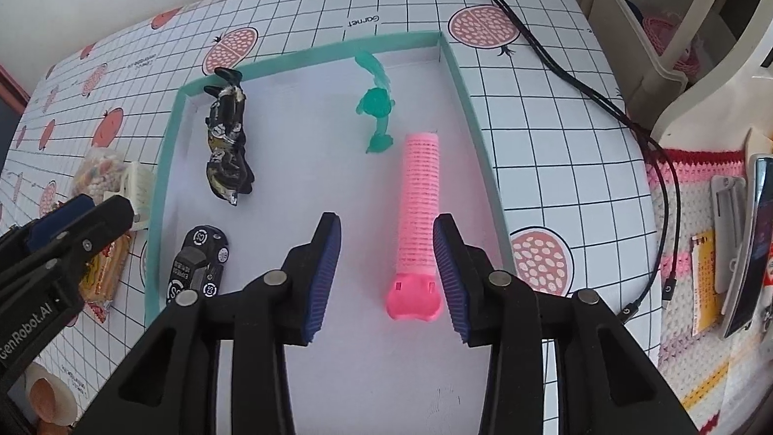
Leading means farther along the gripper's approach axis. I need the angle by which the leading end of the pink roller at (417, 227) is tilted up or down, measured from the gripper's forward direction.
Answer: Up by 44 deg.
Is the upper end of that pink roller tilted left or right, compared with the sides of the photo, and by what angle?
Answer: Right by 3 deg.
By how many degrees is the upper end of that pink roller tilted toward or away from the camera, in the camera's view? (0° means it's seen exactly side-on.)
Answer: Away by 17 deg.
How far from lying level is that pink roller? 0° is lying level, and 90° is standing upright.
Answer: 3 deg.
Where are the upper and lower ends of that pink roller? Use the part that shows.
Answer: (420, 133) and (412, 320)
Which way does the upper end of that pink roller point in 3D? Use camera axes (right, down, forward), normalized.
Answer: x=0.08, y=-0.96, z=0.29
